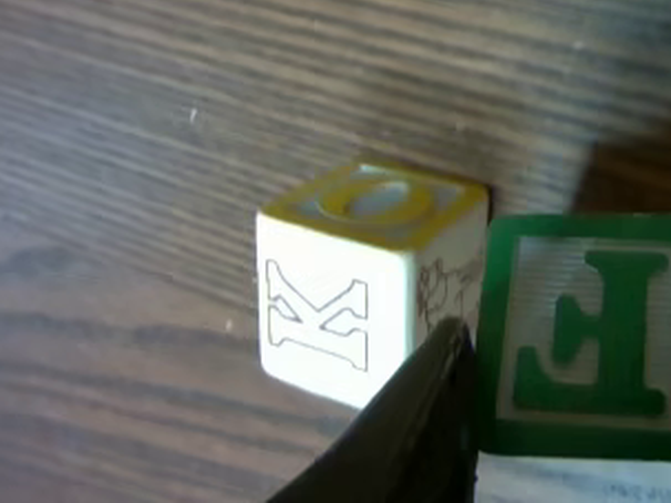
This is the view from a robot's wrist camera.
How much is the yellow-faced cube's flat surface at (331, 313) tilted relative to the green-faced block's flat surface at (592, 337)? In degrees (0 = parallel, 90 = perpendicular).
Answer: 39°
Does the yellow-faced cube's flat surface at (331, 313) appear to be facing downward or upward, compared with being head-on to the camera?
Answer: Down
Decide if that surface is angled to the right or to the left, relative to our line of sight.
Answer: Left
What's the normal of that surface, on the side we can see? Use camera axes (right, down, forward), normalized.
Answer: (-0.59, 0.37, -0.71)
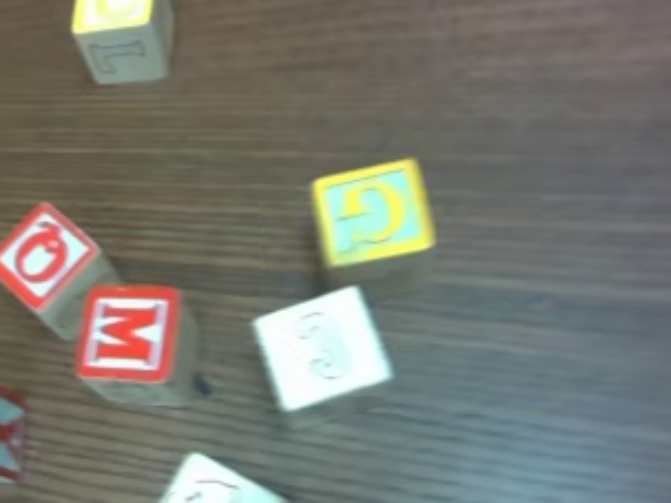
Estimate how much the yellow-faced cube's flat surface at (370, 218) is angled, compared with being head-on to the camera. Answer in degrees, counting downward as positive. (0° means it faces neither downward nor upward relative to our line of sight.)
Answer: -28
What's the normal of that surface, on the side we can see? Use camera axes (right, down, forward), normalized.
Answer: (-0.01, -0.43, -0.90)
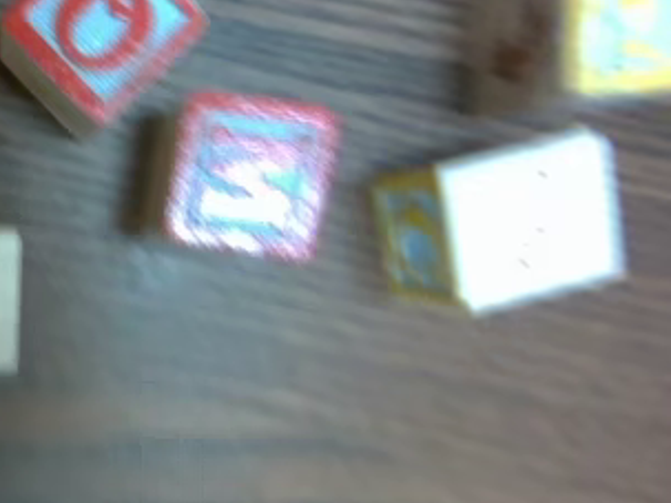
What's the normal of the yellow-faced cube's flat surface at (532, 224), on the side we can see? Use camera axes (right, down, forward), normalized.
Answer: (0.41, 0.06, -0.91)
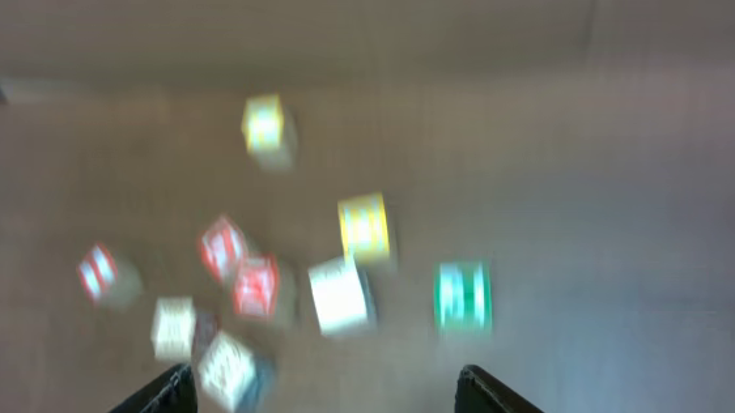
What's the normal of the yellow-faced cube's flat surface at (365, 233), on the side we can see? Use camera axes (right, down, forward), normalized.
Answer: (-0.27, -0.43, -0.86)
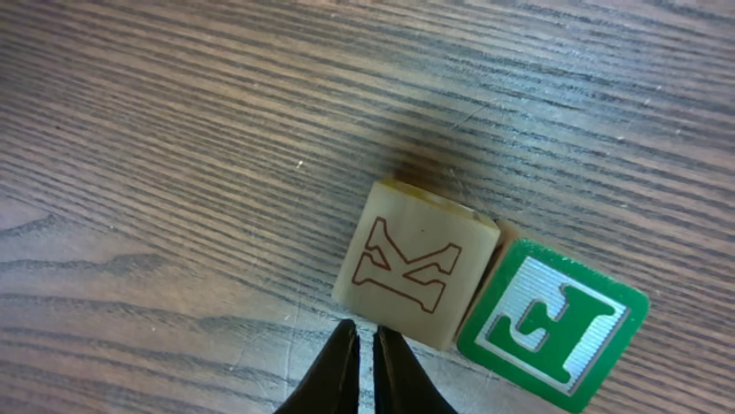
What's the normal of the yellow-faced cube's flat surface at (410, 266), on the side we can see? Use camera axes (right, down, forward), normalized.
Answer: (-0.19, 0.08, -0.98)
